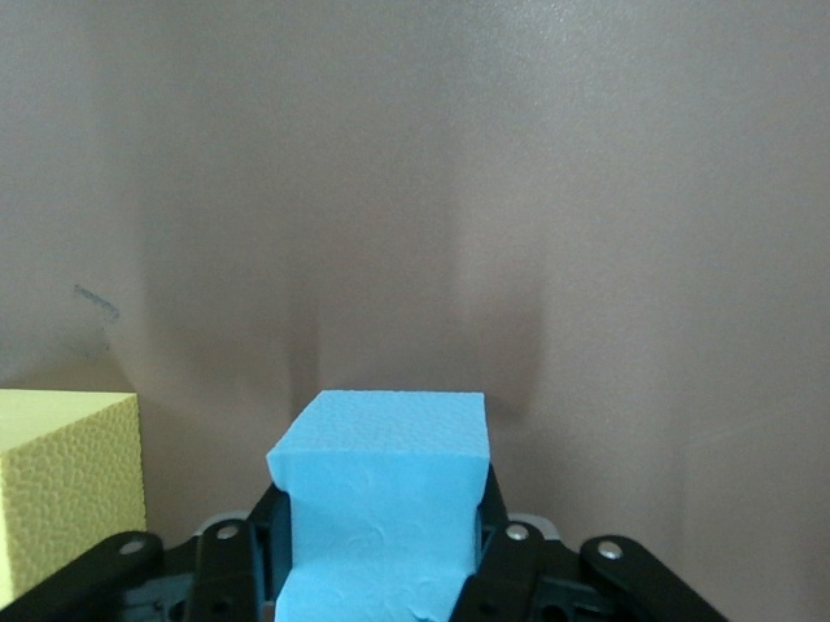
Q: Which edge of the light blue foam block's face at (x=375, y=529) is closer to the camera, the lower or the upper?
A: the upper edge
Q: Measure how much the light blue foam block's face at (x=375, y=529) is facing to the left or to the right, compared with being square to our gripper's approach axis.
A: 4° to the left
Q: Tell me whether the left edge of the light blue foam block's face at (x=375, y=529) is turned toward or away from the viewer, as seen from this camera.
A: away from the viewer
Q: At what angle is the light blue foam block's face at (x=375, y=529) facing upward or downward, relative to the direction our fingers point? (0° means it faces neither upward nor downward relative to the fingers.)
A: 2° downward
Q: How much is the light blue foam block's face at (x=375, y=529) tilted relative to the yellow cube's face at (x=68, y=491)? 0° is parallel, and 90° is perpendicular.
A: 90°
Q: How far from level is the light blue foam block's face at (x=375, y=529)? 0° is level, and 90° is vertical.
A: 1°
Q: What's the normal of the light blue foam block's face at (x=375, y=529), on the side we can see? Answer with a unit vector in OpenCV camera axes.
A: [-0.09, 0.10, -0.99]
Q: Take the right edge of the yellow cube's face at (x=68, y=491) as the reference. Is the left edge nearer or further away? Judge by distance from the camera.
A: nearer
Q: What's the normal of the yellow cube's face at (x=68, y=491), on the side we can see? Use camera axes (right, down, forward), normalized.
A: [1.00, 0.03, -0.09]
